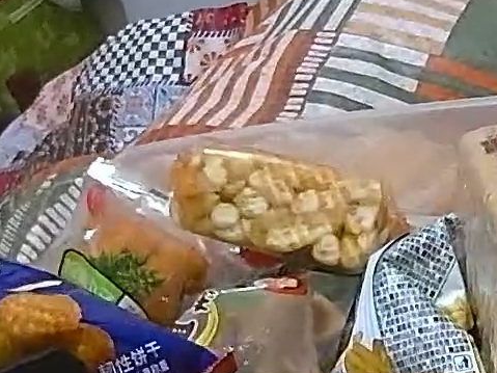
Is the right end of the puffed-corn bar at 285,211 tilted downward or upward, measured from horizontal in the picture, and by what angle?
12 deg down.
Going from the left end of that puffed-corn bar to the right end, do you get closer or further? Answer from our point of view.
Closer.
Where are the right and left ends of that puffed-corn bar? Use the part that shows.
406,236 and 165,186
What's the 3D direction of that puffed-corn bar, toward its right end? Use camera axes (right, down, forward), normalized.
[0.94, 0.19, -0.29]
